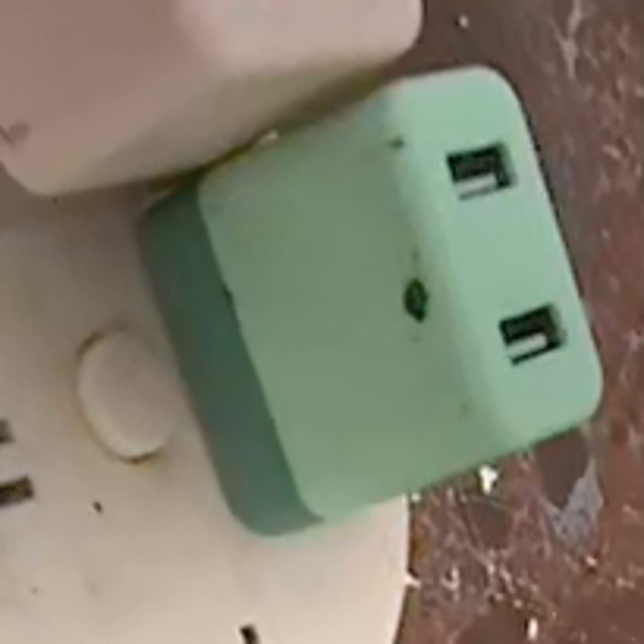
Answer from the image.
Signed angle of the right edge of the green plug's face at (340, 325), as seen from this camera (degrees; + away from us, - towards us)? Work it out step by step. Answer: Normal (right, down, forward): x=-0.60, y=0.22, z=-0.77
Result: -37
